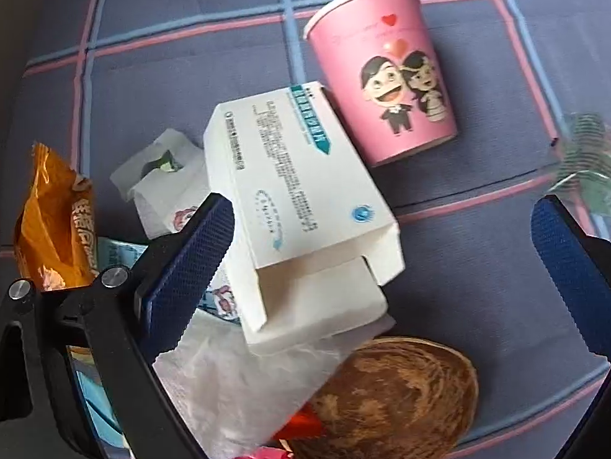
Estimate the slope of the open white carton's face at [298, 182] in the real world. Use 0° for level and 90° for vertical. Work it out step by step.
Normal (right, down, forward): (-0.08, -0.49, -0.87)
Up: (-0.08, -0.08, -0.99)
Result: 24°
